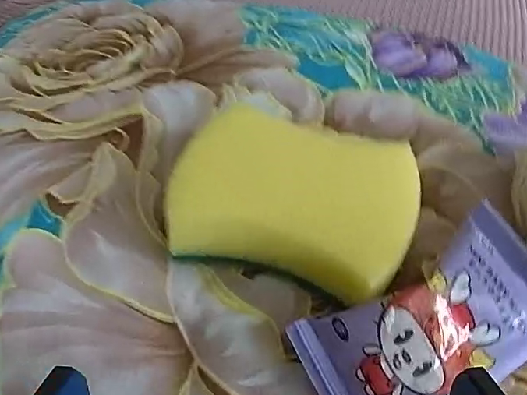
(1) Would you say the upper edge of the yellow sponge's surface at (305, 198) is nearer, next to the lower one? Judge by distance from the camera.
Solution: No
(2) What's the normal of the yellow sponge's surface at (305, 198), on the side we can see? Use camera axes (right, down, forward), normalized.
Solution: x=0.02, y=-0.60, z=-0.80
